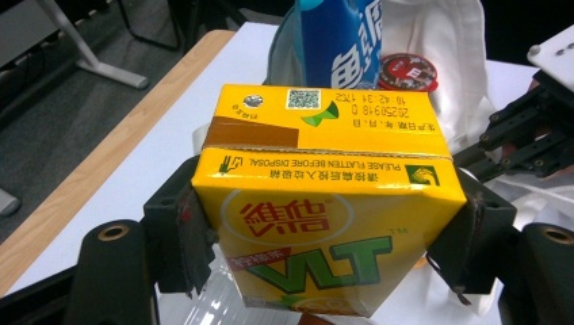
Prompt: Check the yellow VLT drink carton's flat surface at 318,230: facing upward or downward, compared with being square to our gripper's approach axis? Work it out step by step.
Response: Normal (right, down, forward): (-0.05, 0.72, -0.69)
Fingers: (0.00, -0.30, 0.95)
Result: Down

